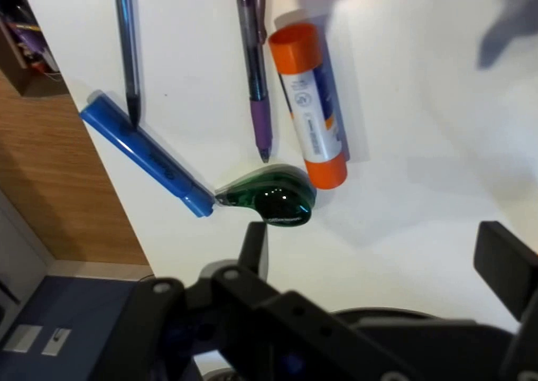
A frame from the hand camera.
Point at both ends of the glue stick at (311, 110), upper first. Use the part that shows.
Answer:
(289, 25) and (331, 188)
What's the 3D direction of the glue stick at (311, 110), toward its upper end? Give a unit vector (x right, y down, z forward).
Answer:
(-0.29, -0.72, -0.63)
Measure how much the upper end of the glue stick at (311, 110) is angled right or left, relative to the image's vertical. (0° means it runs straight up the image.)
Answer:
15° left.
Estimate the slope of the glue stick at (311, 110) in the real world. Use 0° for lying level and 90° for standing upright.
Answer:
0°.
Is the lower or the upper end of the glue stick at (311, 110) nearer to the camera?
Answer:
The upper end.
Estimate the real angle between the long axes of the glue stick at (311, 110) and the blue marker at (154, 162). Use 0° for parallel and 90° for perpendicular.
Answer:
22°.
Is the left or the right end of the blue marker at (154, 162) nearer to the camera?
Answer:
The left end.
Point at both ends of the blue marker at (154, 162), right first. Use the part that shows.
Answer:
(211, 212) and (88, 105)
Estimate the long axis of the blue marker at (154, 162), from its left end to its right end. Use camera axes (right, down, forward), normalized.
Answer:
(0.62, 0.64, 0.46)
